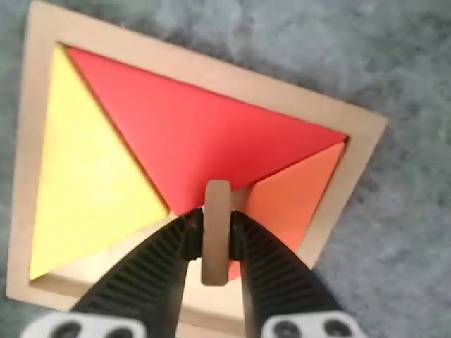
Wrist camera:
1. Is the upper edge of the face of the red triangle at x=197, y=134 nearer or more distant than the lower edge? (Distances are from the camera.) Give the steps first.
Normal (right, down, forward): [0.00, 0.37, -0.93]
Result: Nearer
